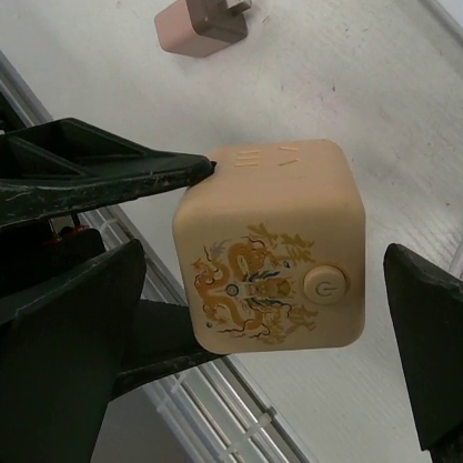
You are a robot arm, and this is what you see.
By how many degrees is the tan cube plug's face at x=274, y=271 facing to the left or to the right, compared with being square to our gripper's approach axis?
1 degree left

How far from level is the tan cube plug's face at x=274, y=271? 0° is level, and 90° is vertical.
33 degrees

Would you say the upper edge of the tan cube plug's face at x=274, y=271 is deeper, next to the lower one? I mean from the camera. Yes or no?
no

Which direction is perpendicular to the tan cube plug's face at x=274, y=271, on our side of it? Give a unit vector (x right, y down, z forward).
[-0.12, 0.49, -0.87]

